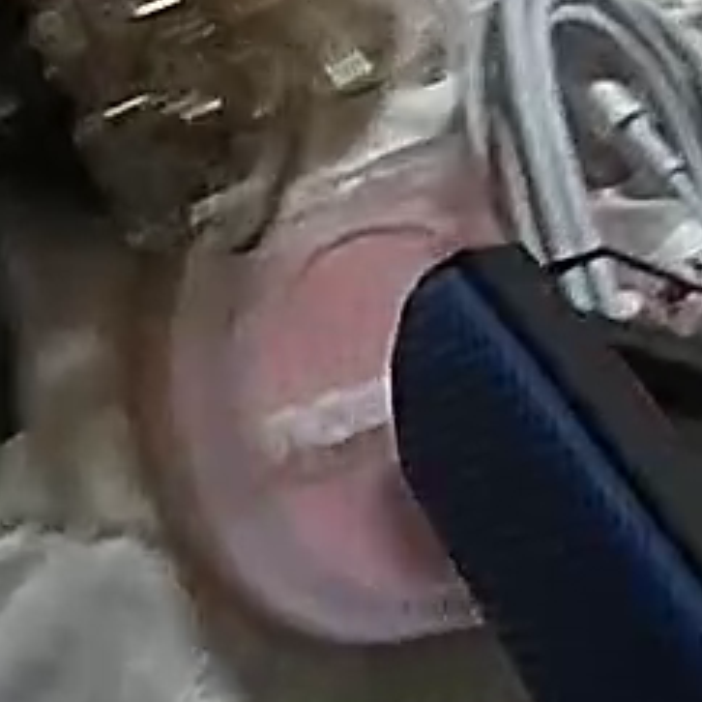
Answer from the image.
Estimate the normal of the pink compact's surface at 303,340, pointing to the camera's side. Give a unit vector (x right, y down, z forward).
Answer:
x=0.44, y=-0.30, z=-0.85
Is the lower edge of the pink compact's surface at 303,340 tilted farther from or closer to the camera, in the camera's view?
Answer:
closer to the camera
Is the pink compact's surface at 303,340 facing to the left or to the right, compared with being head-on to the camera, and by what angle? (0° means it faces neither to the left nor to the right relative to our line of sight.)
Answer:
to the right by 26 deg
